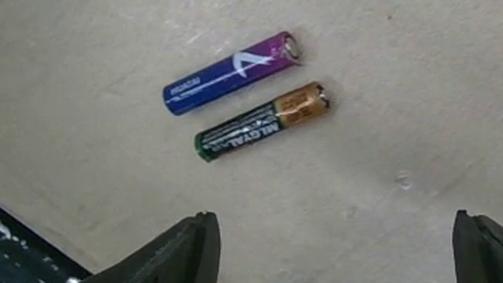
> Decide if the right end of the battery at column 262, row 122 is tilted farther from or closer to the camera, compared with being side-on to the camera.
Closer
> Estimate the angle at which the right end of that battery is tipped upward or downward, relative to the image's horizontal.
24 degrees up
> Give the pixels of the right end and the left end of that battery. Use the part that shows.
column 326, row 94 and column 196, row 151
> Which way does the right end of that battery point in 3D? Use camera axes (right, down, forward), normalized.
[0.83, -0.36, -0.42]
